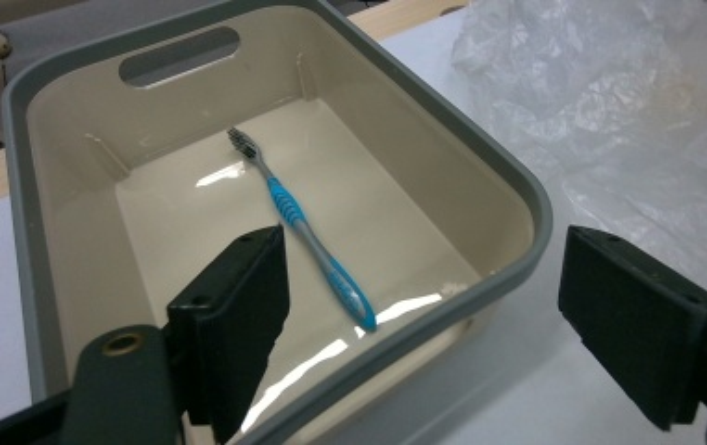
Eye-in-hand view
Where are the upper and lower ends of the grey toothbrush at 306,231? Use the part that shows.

234,126 and 373,330

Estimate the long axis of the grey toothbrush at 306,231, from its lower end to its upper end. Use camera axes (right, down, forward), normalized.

[-0.52, -0.67, 0.54]

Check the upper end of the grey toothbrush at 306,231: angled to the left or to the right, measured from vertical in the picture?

Left

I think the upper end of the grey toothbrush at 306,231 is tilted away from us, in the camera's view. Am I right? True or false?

True

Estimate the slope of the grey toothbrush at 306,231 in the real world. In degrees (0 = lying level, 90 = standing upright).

0°

